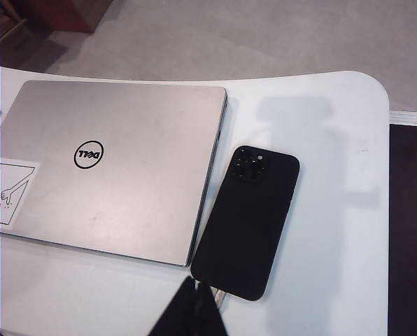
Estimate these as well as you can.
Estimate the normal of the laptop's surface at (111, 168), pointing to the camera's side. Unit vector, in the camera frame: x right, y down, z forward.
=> [-0.24, -0.41, -0.88]
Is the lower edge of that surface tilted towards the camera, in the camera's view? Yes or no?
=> yes
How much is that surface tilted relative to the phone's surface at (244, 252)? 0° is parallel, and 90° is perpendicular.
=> 5 degrees
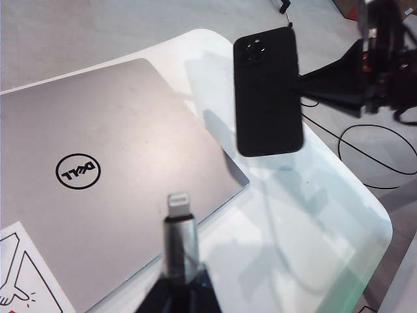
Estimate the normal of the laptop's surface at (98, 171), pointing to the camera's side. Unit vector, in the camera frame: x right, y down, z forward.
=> [0.37, -0.51, -0.78]
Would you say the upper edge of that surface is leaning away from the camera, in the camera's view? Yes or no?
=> yes
